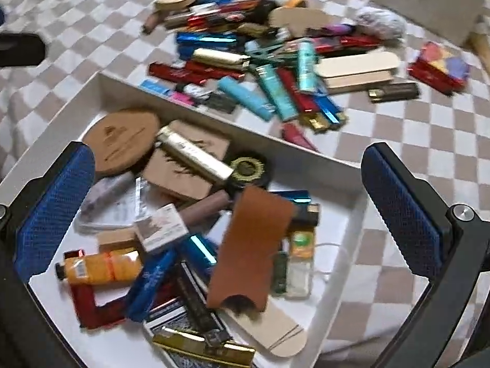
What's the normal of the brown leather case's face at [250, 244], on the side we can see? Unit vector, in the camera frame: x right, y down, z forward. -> [0.16, -0.16, -0.97]
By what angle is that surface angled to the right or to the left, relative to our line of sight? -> 11° to the right
